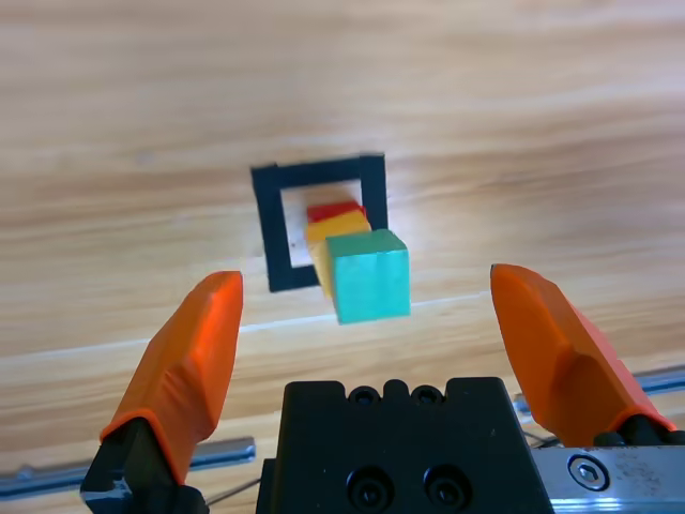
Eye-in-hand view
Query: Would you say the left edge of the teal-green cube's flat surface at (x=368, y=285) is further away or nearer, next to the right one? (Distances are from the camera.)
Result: Nearer
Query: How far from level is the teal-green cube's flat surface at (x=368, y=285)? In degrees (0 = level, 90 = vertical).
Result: 2°
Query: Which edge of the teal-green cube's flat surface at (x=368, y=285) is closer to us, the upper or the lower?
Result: Upper
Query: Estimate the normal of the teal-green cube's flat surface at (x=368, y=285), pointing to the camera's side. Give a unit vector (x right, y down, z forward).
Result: x=0.15, y=0.32, z=-0.94
